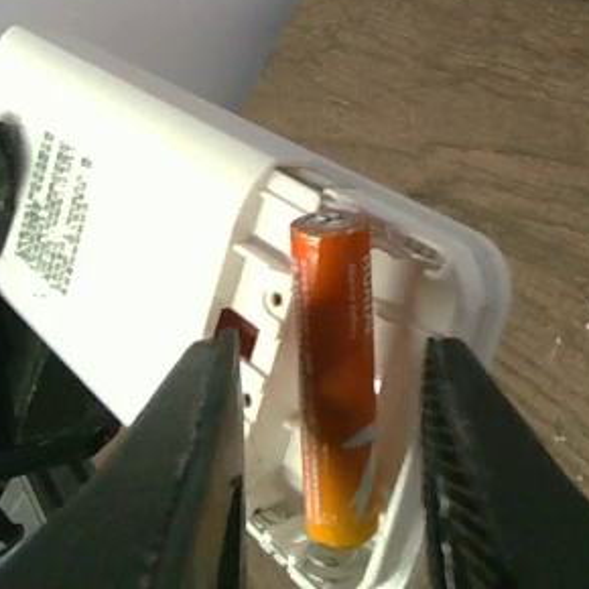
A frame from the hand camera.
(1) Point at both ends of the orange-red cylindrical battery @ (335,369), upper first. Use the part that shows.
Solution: (330,210) and (340,548)
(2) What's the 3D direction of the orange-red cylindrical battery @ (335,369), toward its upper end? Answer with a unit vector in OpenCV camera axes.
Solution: [-0.04, -0.93, -0.37]
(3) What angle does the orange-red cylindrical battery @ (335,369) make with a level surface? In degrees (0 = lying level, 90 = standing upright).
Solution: 30°
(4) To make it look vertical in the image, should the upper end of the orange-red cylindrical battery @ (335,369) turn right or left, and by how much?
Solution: turn it right by 2°
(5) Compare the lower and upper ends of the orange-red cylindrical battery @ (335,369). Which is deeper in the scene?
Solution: lower
